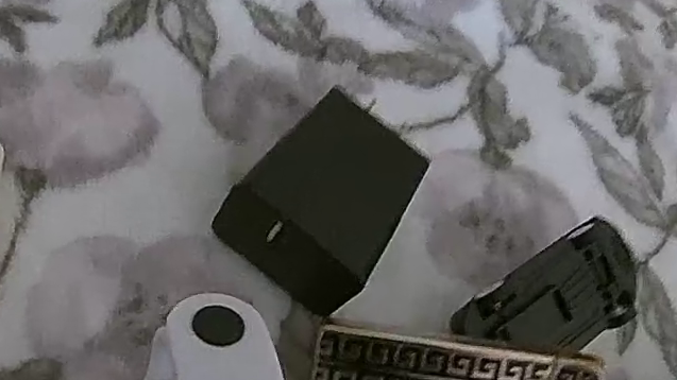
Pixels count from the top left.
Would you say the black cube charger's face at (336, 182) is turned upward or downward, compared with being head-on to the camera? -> Up.
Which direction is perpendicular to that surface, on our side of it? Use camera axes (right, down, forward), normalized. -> (0.42, -0.48, -0.77)
